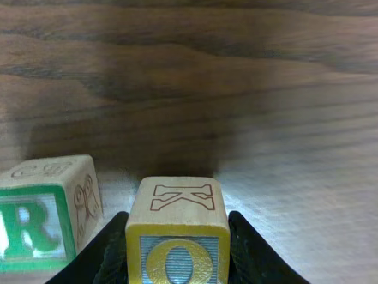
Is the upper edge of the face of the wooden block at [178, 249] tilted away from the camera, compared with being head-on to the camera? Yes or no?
no
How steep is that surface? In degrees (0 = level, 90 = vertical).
8 deg
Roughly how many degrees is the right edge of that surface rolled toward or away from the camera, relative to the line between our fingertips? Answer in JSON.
{"direction": "toward", "degrees": 2}
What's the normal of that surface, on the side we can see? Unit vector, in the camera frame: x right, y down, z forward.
(0.01, 0.11, -0.99)
